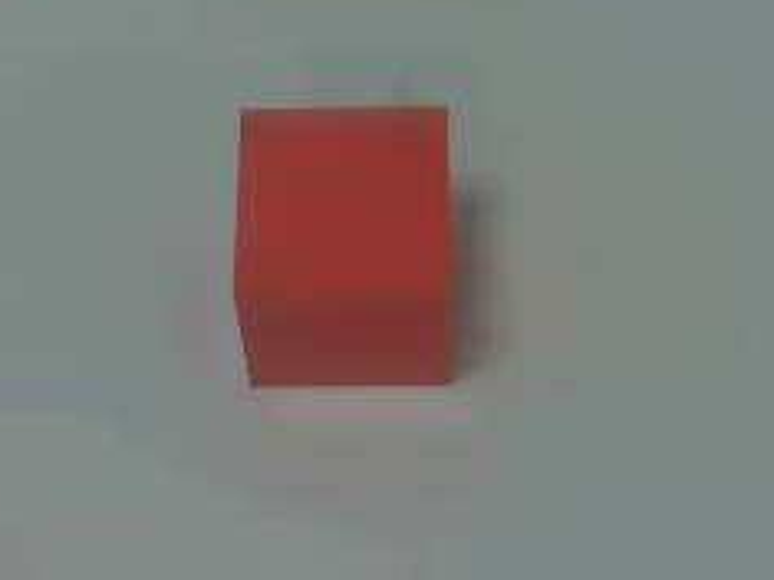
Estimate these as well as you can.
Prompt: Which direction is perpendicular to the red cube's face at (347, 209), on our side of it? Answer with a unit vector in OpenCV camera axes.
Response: (-0.02, -0.48, -0.88)

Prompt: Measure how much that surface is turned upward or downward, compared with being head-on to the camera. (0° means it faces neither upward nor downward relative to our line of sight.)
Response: Up by 31°

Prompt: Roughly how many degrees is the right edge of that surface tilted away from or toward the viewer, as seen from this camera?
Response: Toward by 2°

